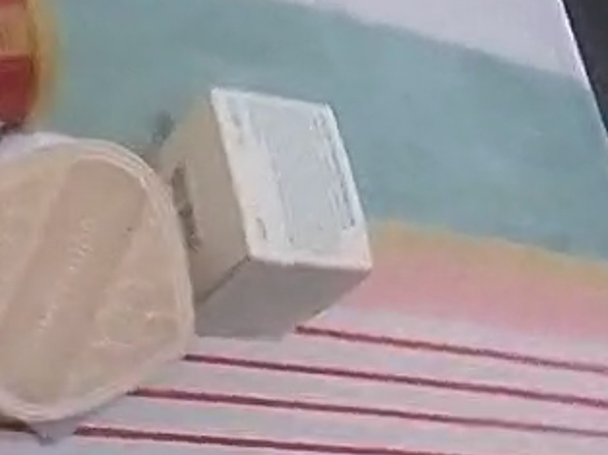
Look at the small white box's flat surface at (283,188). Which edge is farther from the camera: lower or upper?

the upper edge

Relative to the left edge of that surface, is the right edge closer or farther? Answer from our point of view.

farther

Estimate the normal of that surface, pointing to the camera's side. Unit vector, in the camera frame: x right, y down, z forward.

x=0.52, y=-0.44, z=-0.73

